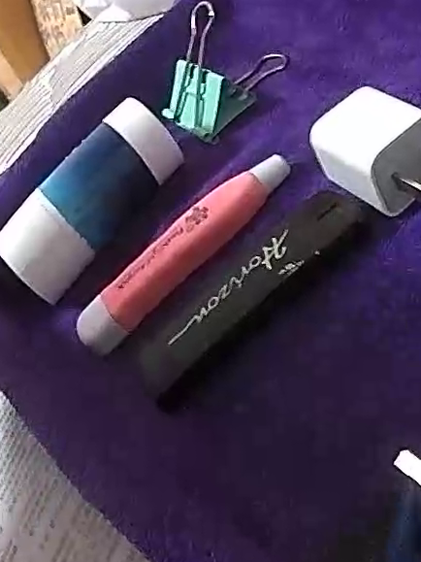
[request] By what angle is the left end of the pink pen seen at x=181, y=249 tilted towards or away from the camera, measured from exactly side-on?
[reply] 0 deg
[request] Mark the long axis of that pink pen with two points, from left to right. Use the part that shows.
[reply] x=85, y=345 and x=285, y=159
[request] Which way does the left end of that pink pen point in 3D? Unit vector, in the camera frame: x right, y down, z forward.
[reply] (-0.75, 0.67, 0.00)
